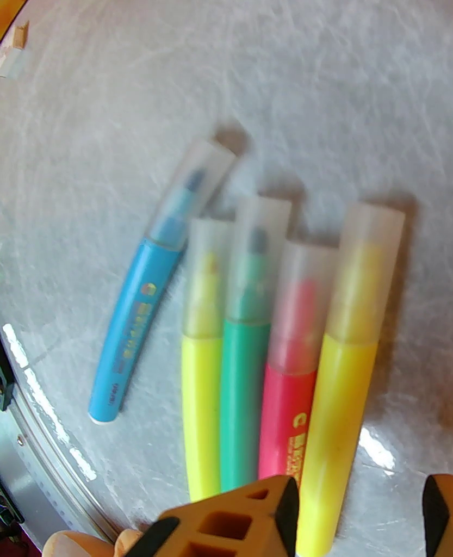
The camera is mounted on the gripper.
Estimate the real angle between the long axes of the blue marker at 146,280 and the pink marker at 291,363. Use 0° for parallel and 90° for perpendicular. 26°
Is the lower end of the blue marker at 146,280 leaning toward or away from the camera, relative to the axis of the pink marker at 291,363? away from the camera
